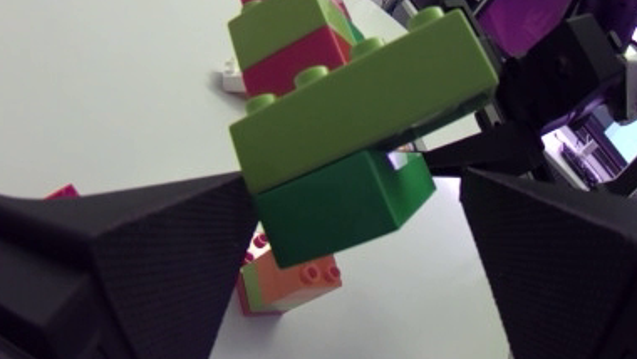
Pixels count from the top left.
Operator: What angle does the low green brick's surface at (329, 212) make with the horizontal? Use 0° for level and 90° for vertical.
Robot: 74 deg.
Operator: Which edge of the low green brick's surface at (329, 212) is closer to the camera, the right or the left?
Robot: Right.
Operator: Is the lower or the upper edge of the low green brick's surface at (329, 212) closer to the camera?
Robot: Upper.
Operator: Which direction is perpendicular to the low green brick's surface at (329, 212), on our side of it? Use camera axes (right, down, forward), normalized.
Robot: [-0.33, 0.18, -0.92]
